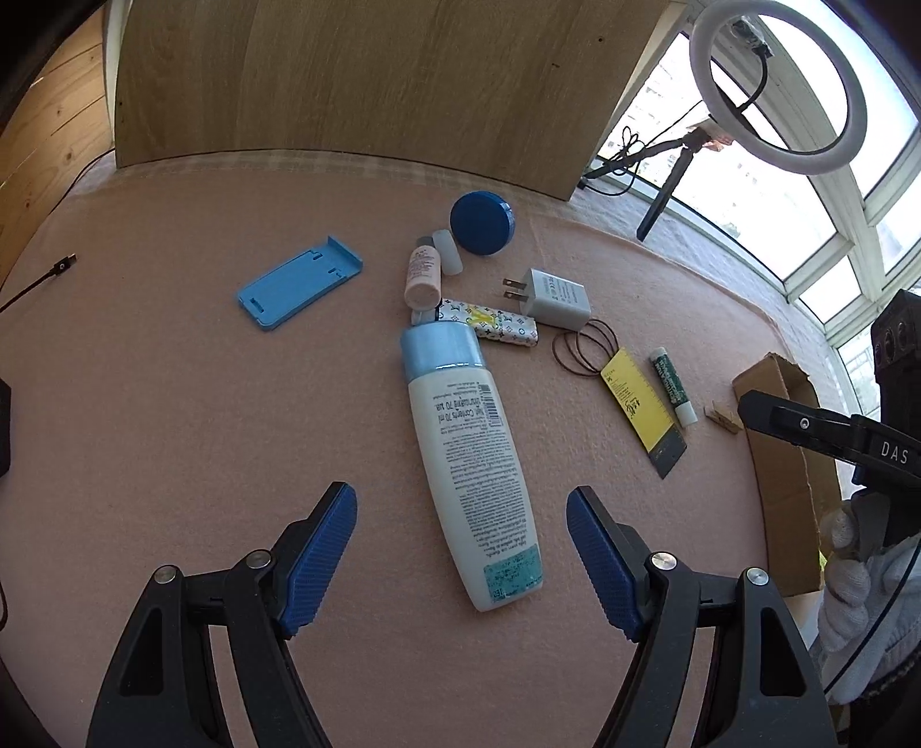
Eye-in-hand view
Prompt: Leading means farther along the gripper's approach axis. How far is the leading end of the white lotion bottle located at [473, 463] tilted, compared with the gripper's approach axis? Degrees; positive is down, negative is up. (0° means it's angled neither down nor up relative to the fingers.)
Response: -56

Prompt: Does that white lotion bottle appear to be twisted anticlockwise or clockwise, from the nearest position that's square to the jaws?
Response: anticlockwise

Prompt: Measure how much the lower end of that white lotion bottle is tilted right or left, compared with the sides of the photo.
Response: 15° right

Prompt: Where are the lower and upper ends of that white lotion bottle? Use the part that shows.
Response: [512, 603] and [435, 321]

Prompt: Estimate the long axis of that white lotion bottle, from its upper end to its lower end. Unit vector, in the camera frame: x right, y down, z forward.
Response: [0.25, 0.90, -0.35]

